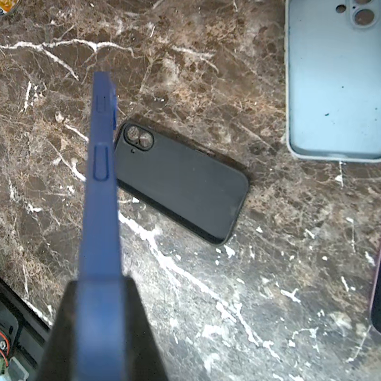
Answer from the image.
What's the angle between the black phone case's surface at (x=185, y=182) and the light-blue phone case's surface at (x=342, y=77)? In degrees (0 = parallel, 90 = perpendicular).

1 degree

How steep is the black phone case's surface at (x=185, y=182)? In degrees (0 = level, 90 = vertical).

0 degrees

